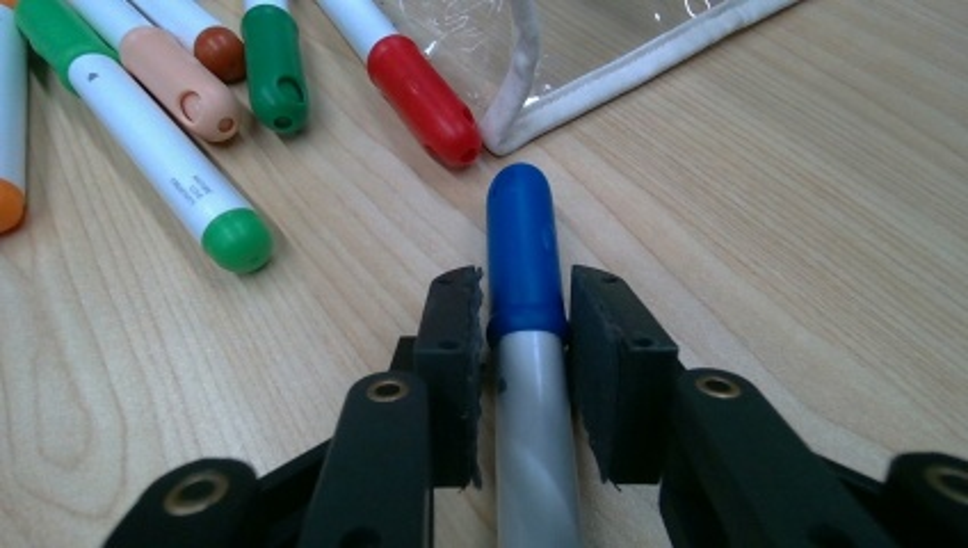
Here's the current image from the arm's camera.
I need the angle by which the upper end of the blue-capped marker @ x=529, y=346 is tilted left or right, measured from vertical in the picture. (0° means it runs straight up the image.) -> 3° left
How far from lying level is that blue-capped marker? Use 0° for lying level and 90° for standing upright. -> 1°
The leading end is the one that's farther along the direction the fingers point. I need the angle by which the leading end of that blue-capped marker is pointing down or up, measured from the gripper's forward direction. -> 43° up
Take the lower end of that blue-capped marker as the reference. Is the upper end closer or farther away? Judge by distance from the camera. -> farther away
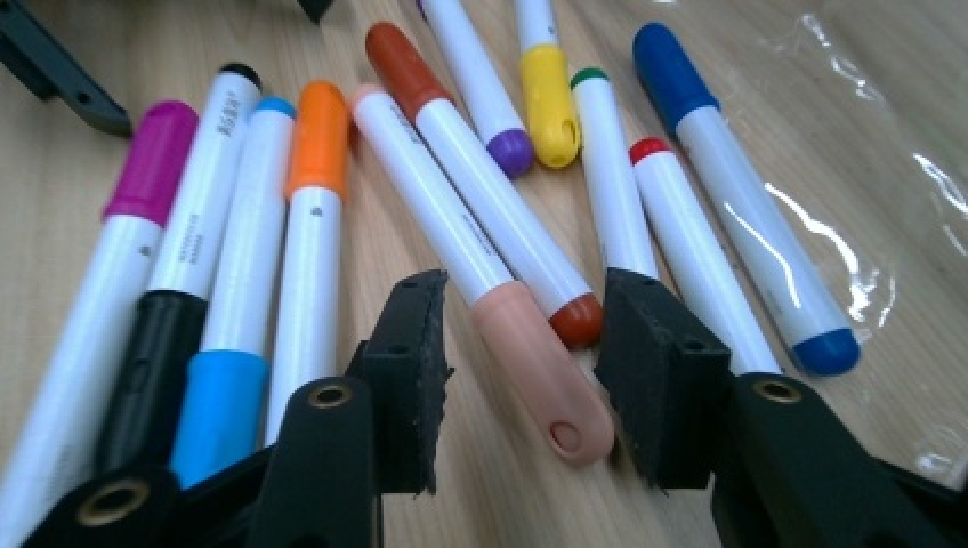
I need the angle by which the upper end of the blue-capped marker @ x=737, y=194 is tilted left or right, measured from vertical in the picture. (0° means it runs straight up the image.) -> 30° left
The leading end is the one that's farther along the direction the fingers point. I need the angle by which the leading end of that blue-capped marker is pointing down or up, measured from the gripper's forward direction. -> 45° up
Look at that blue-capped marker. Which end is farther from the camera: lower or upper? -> upper
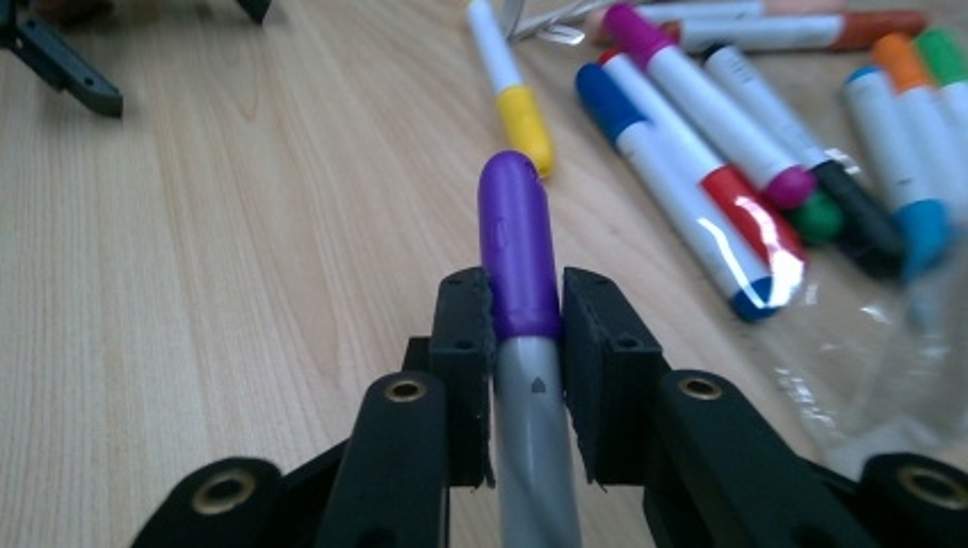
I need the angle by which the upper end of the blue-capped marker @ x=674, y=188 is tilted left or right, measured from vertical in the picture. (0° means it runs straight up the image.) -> 38° left
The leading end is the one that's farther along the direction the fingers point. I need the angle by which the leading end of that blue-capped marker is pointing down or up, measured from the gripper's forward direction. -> 38° up
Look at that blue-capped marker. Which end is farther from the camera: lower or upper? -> upper
